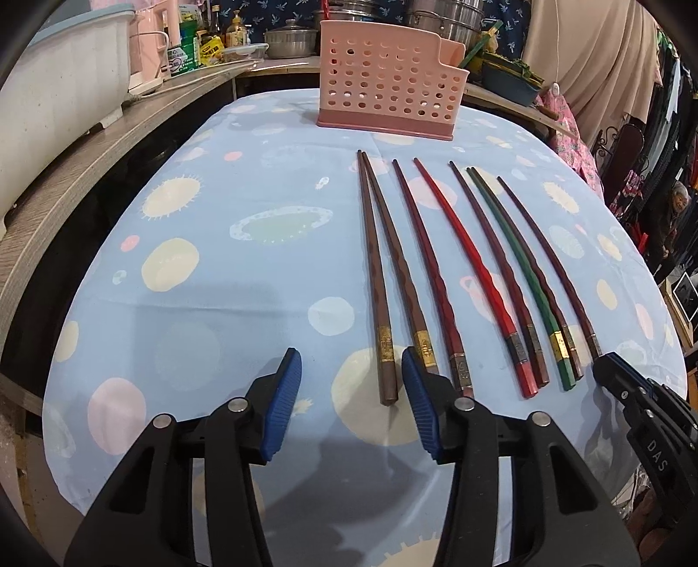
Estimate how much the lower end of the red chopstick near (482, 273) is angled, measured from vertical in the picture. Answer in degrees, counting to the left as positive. -26
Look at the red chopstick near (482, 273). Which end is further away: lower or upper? upper
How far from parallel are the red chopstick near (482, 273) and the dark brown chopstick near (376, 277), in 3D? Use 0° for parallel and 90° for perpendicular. 6°
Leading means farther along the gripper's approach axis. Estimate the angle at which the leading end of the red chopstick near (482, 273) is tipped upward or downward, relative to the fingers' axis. up by 39°
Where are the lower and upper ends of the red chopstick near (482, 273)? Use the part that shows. (531, 396) and (414, 158)
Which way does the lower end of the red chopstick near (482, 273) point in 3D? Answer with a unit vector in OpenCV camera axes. (0.14, 0.80, -0.58)
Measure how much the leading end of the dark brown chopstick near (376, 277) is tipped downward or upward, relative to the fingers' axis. up by 38°
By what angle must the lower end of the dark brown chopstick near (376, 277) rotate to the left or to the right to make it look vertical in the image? turn it left by 7°
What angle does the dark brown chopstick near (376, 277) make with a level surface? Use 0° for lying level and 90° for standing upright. 0°
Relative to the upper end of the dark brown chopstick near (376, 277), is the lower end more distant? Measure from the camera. no
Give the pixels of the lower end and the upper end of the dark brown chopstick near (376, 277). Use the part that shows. (390, 405) and (358, 150)
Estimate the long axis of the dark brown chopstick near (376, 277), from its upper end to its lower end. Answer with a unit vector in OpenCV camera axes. (0.04, 0.81, -0.59)
